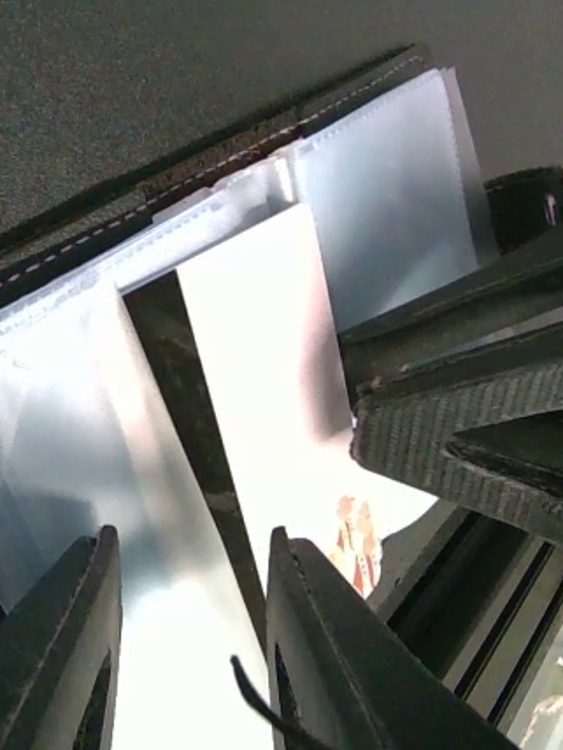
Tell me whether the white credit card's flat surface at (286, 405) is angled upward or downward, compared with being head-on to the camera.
down
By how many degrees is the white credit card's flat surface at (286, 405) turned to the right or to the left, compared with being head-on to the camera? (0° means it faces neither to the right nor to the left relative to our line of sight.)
right by 52 deg
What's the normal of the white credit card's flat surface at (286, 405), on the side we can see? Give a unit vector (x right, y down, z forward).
(0.78, 0.09, -0.63)
